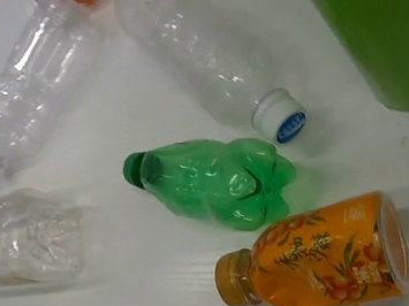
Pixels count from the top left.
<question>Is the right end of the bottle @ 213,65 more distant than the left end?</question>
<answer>no</answer>
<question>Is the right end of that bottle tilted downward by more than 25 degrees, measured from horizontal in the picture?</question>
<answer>yes</answer>
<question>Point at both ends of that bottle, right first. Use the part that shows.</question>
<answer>303,127 and 115,0</answer>
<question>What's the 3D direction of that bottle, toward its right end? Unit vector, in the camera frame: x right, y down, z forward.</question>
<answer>(0.65, 0.52, -0.55)</answer>
